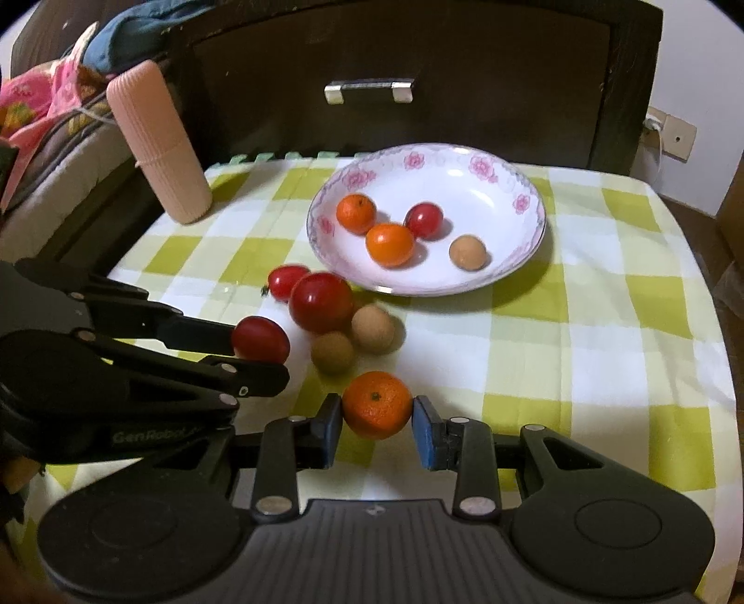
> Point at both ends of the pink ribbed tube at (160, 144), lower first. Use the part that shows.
(198, 218) and (128, 70)
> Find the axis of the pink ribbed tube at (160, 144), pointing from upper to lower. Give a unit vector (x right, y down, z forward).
[0.11, 0.60, 0.79]
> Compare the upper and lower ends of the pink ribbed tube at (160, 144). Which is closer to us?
The upper end.
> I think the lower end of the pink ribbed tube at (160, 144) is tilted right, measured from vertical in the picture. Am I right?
Yes.
